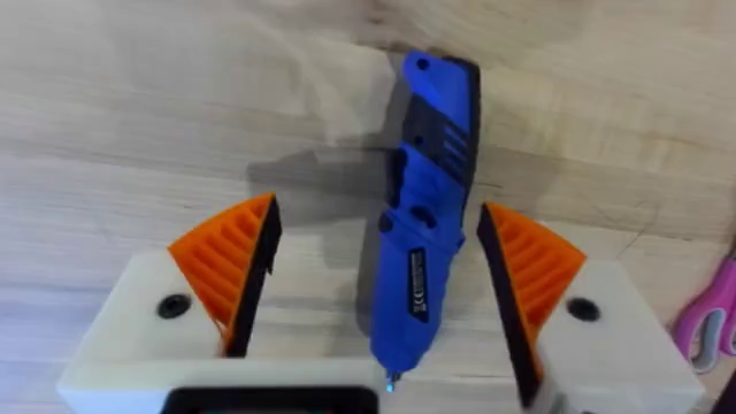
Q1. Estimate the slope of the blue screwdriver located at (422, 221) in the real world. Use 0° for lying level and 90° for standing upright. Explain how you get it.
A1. Ends: lower (394, 392); upper (449, 55)
Axis, upper to lower (right, down, forward): (-0.13, 0.97, 0.22)
Up: (0.11, 0.28, -0.95)
Result: 3 degrees

